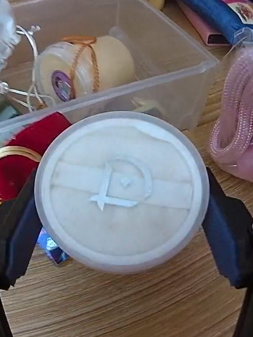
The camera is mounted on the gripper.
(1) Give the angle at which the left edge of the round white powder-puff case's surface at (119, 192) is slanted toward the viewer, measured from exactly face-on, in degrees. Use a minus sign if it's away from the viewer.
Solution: 2
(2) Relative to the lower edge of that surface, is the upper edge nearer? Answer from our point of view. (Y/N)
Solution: N
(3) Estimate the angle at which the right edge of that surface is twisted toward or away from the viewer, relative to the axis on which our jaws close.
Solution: 1° away
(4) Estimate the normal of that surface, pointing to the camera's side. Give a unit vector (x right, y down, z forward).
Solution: (0.05, -0.39, -0.92)
